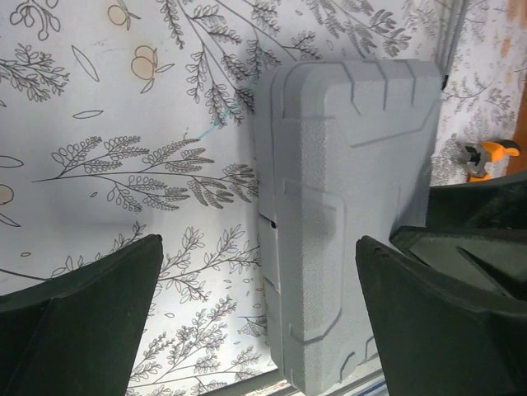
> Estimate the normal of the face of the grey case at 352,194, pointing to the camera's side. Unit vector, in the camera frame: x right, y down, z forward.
x=0.59, y=0.25, z=-0.77
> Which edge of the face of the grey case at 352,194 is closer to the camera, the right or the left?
left
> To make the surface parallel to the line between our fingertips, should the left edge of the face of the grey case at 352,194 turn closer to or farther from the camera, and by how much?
turn it 36 degrees farther from the camera
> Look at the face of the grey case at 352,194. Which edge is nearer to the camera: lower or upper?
upper
